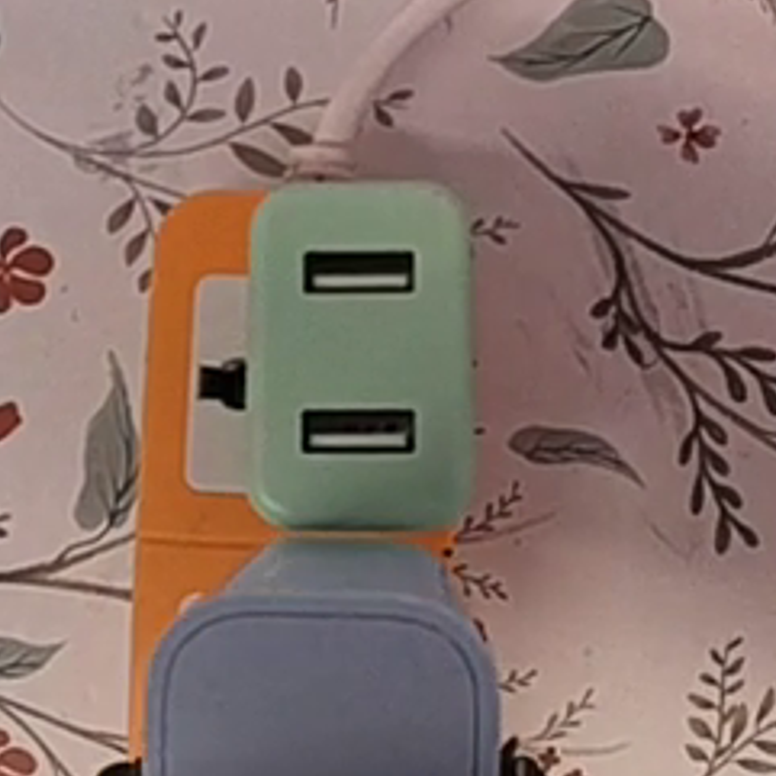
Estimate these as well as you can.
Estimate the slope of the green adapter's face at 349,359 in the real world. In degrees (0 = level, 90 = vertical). 0°
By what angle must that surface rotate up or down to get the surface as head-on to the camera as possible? Turn it down by 7°
